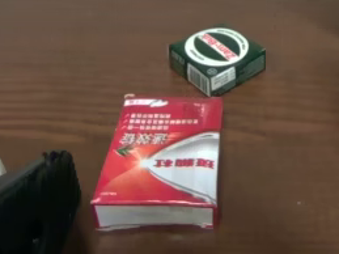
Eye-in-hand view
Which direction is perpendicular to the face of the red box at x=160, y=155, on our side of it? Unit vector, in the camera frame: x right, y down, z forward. [-0.11, -0.67, -0.74]
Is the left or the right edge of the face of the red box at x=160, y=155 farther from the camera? left
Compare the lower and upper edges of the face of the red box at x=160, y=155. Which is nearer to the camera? lower
